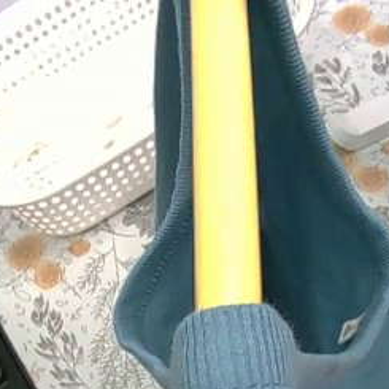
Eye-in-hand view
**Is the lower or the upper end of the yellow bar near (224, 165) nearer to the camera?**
the lower end

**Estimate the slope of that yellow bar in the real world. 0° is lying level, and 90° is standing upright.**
10 deg

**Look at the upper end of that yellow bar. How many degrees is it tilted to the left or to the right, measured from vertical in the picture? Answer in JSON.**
{"direction": "left", "degrees": 1}

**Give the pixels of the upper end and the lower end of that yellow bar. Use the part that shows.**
(222, 0) and (226, 308)

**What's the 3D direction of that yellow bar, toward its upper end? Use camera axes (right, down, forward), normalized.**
x=0.01, y=-0.88, z=0.48

